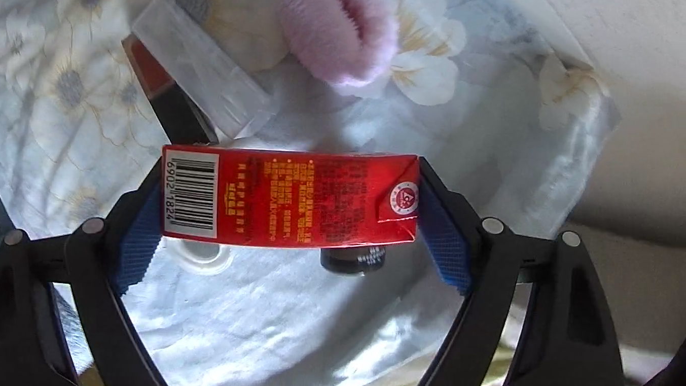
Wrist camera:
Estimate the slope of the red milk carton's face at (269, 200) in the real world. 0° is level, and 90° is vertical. 5°
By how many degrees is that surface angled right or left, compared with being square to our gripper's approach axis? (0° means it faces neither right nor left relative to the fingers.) 0°
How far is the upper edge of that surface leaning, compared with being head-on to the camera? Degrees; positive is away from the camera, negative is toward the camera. -6
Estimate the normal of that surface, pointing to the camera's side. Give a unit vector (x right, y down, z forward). x=0.17, y=0.08, z=-0.98
